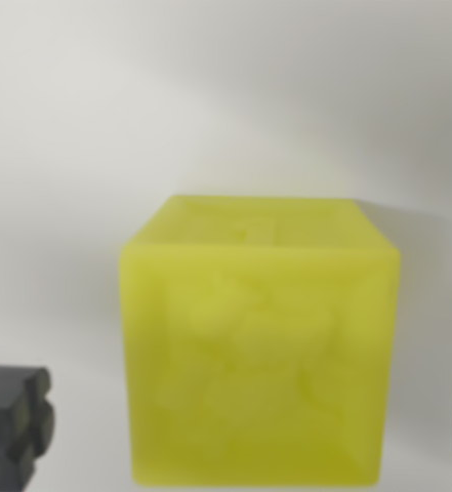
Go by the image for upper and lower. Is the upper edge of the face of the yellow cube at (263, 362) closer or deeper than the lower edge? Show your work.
Normal (right, down, forward): (-0.09, 0.21, -0.97)
Result: closer
